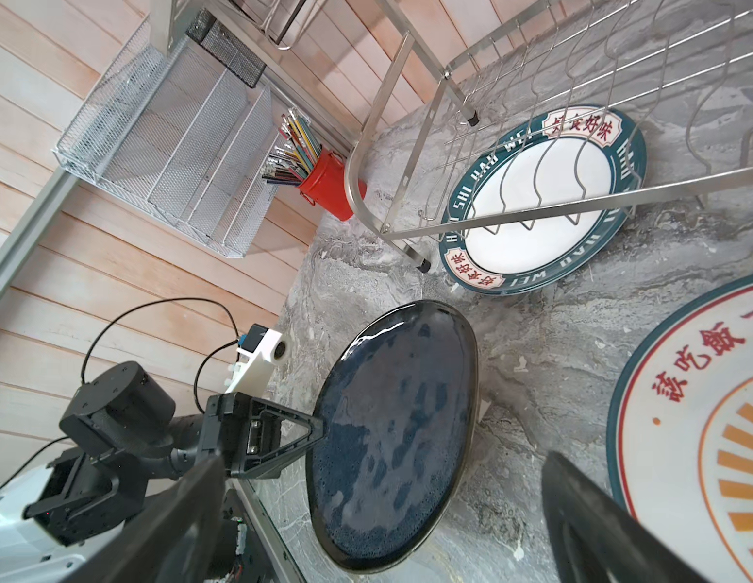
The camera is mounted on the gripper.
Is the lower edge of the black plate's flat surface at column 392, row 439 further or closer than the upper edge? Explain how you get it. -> Normal (right, down, forward): [-0.72, -0.41, -0.56]
Result: closer
